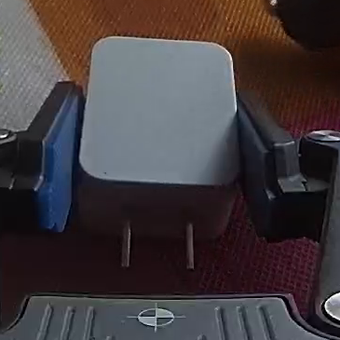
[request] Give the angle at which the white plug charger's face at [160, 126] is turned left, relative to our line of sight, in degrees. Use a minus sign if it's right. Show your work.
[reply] Normal (right, down, forward): [0.04, -0.58, -0.82]
Result: -3
